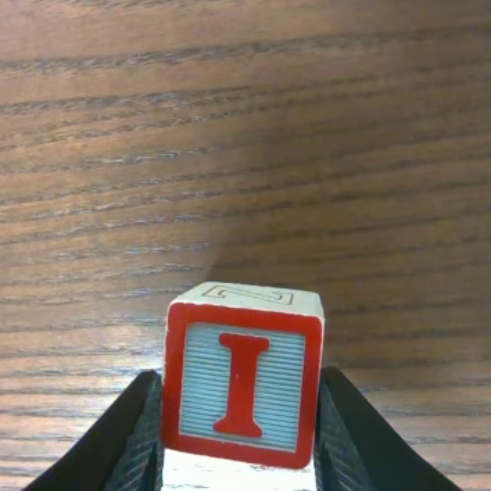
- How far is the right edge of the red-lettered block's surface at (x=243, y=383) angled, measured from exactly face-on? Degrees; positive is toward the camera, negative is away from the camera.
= 6
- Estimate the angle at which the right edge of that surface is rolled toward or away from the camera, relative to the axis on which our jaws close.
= 7 degrees toward the camera
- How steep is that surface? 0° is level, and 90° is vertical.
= 4 degrees
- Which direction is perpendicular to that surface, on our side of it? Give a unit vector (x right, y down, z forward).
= (-0.09, -0.01, -1.00)
